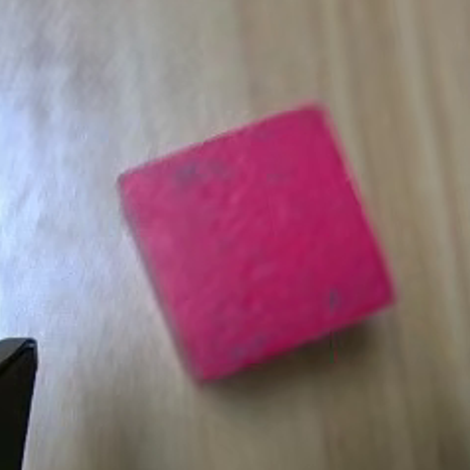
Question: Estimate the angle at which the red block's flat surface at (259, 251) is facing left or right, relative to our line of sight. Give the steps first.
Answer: Normal (right, down, forward): [0.10, -0.22, -0.97]
Result: 8 degrees right.

